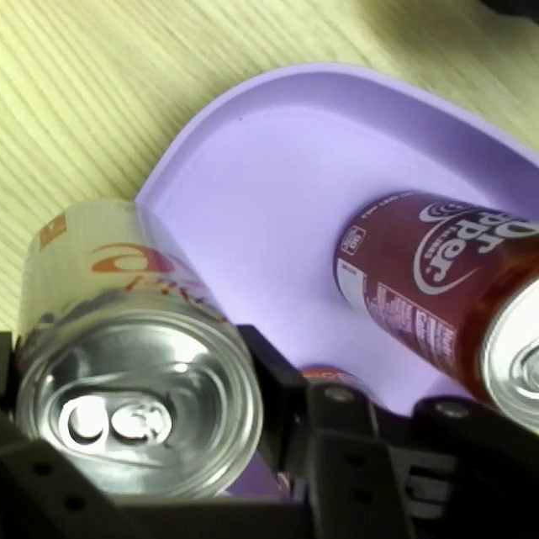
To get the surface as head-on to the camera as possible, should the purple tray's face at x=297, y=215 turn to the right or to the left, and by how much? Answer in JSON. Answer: {"turn": "left", "degrees": 19}
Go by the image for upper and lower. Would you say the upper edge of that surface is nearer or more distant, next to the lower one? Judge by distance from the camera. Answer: Nearer
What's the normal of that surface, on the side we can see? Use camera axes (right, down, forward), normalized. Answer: x=0.28, y=0.27, z=-0.92
